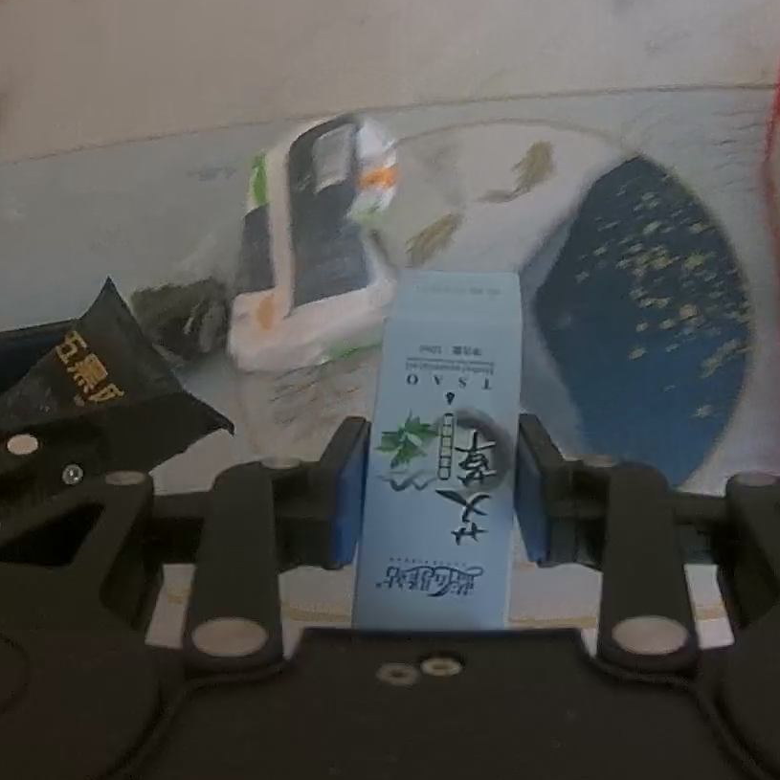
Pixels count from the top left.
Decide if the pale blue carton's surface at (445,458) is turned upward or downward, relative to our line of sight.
Up

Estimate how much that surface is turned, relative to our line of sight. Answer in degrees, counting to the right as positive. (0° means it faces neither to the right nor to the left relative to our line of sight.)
-3

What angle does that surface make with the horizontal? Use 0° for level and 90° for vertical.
7°

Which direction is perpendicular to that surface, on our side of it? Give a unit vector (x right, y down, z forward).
[-0.12, -0.40, -0.91]

